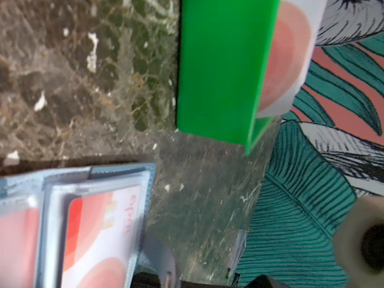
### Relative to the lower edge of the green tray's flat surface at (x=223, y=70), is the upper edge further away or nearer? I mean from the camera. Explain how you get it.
Normal (right, down, forward): [-0.54, 0.30, -0.79]
Result: nearer

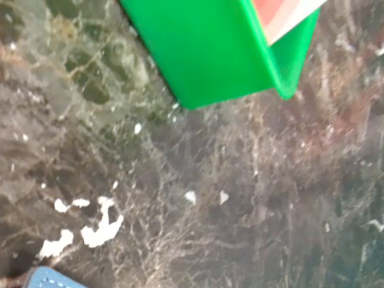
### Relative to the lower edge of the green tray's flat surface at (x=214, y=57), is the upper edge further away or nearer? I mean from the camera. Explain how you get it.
Normal (right, down, forward): [-0.40, 0.71, -0.58]
Result: nearer

